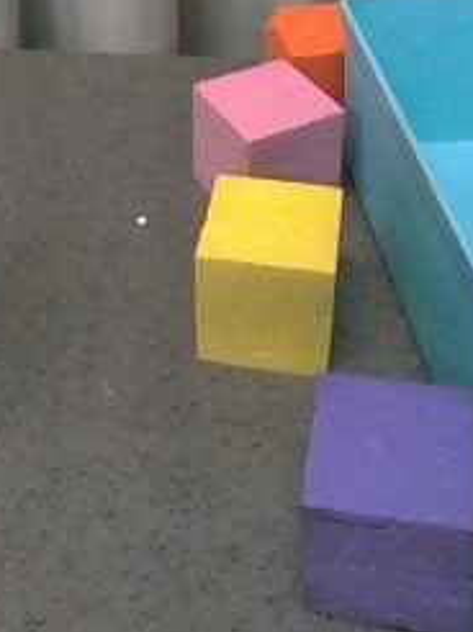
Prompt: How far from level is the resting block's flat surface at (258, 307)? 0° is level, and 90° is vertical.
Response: 89°

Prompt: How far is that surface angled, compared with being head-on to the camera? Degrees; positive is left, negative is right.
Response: 11

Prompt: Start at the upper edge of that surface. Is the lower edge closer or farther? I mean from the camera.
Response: farther

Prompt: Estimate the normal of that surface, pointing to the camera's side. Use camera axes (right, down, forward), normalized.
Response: [-0.16, 0.70, -0.70]

